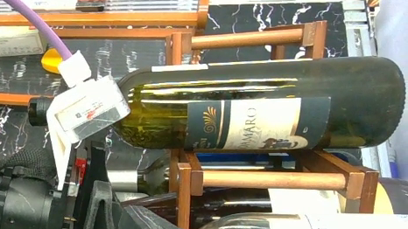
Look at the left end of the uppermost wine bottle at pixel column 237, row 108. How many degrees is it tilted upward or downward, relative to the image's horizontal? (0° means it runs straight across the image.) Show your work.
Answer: Ends: left column 114, row 114; right column 404, row 99
Result: Down by 3°
